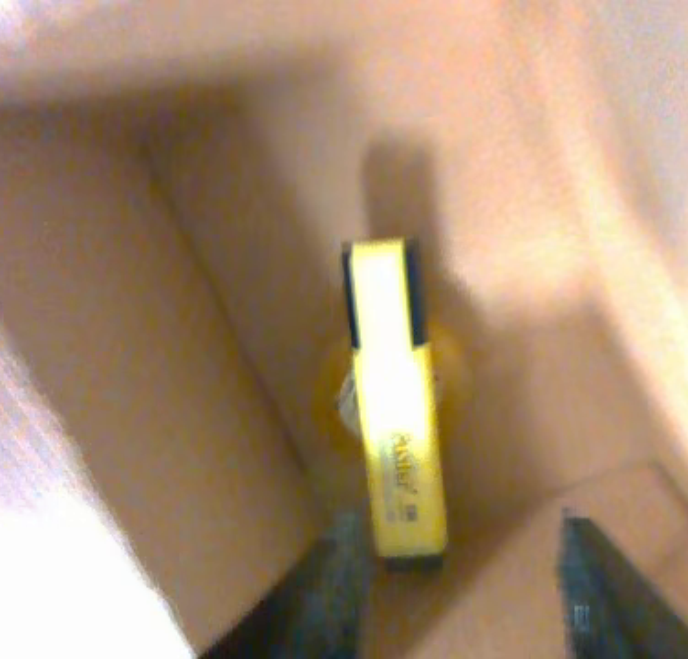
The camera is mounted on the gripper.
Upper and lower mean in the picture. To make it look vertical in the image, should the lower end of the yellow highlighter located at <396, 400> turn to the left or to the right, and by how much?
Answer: turn it 6 degrees left
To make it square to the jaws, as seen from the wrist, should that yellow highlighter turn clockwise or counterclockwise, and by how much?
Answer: turn it 4 degrees CW
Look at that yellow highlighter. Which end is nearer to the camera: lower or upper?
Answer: upper
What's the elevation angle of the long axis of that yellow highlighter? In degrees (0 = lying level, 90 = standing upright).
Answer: 0 degrees
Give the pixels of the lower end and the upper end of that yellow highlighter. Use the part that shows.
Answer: <414, 570> and <379, 240>
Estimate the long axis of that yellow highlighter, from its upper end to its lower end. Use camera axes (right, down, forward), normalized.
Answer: (0.12, 0.97, 0.23)
